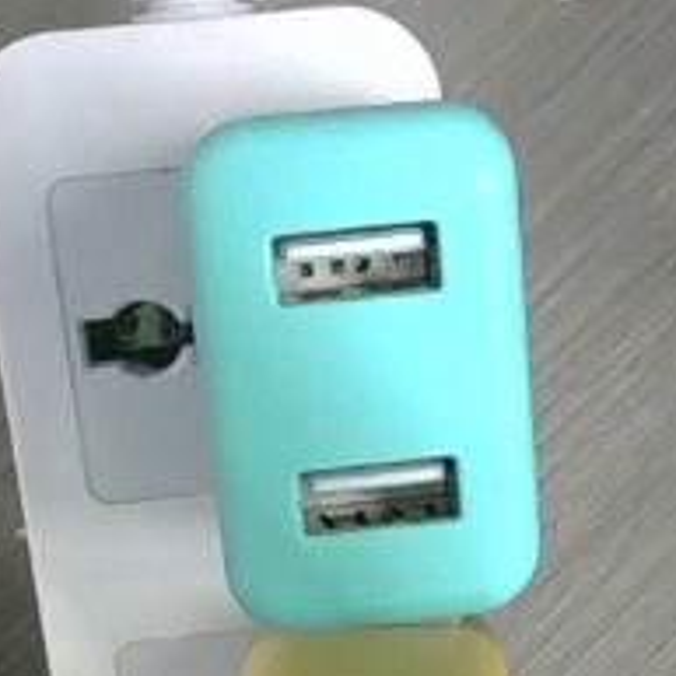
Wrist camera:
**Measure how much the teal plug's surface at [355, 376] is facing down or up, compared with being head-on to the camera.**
down by 7 degrees

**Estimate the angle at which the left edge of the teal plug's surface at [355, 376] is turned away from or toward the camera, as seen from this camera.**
away by 1 degree

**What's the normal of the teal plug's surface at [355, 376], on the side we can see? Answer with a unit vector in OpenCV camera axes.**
x=-0.02, y=0.10, z=-0.99

